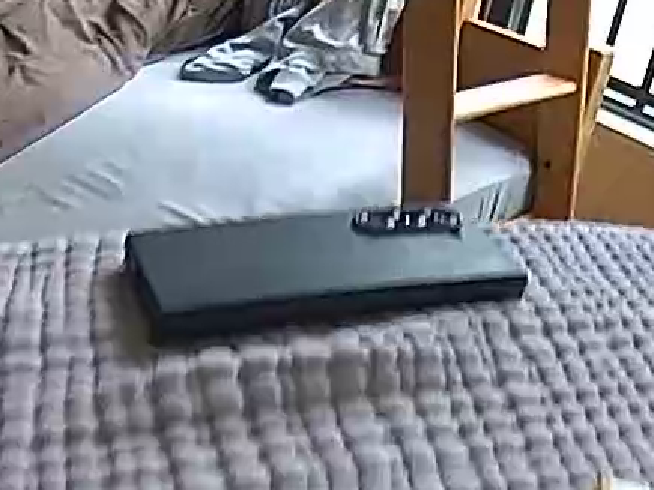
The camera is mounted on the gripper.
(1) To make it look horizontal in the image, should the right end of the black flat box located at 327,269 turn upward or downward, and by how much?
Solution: Turn it downward by 6°
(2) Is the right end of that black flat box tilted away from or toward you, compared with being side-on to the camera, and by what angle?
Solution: Away from me by 23°
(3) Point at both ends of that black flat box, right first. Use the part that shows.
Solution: 527,252 and 127,296
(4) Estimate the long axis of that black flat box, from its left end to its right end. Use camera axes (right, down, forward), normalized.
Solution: [0.92, -0.09, 0.38]
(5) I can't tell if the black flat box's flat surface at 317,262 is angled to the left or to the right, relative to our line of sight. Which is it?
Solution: To the right
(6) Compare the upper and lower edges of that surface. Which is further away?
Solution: The upper edge
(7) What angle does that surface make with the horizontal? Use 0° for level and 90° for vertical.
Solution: 2°
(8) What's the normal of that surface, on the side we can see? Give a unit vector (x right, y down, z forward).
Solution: [0.11, -0.88, -0.47]
